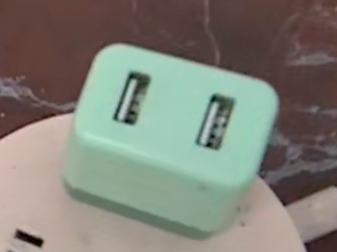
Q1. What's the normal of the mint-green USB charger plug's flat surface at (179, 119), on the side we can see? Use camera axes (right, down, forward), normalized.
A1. x=0.15, y=-0.40, z=-0.90

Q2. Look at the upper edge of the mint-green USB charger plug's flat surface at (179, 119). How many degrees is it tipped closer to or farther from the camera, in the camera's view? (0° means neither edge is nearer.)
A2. Farther by 24°.

